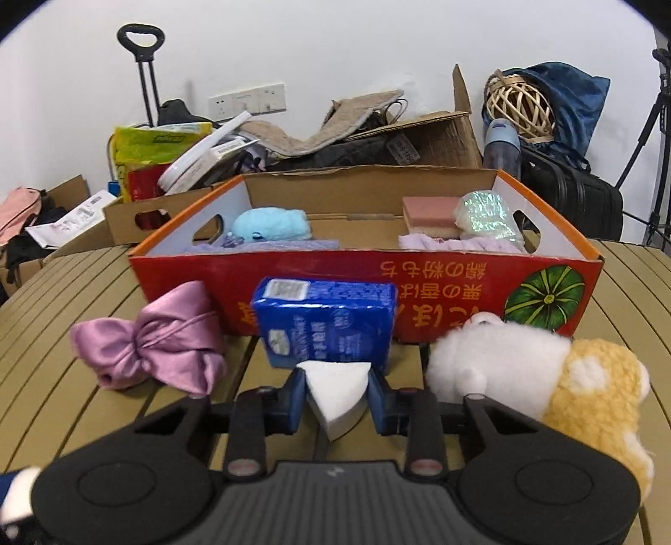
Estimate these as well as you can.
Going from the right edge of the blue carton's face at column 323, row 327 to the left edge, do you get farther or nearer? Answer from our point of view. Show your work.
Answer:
Normal (right, down, forward): (-0.13, 0.48, -0.87)
Result: farther
